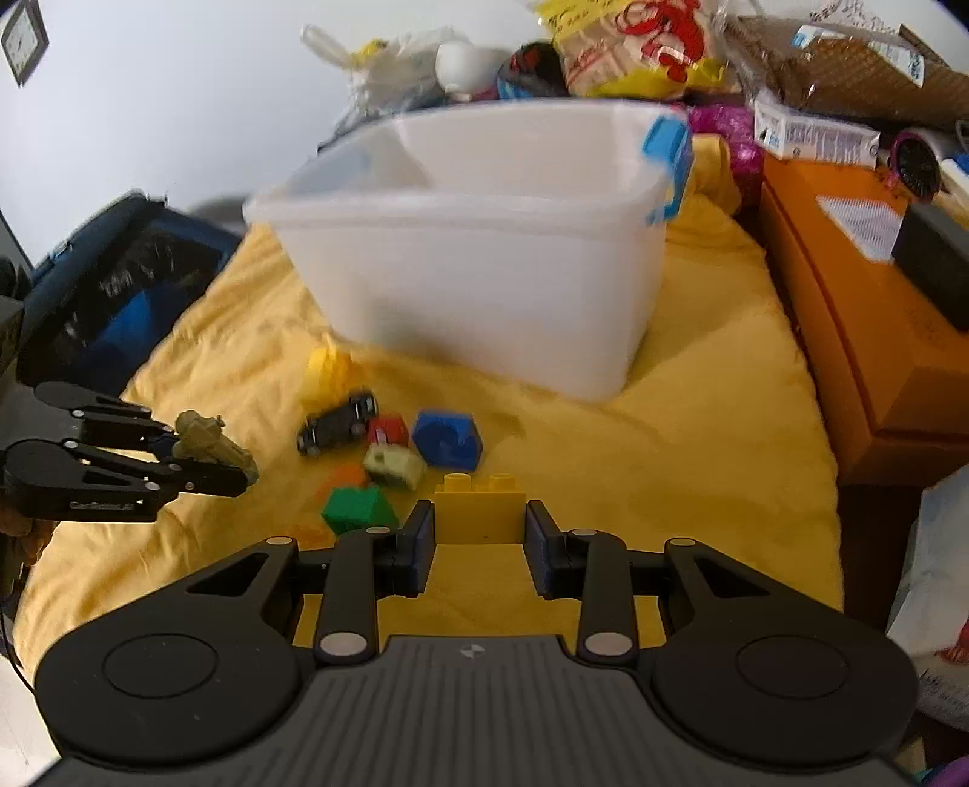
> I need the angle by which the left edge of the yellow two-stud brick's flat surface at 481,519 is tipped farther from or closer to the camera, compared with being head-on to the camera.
Farther by 1 degree.
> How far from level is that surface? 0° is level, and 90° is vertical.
37 degrees.
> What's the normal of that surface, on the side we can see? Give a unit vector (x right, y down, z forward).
x=-0.01, y=-0.10, z=-0.99
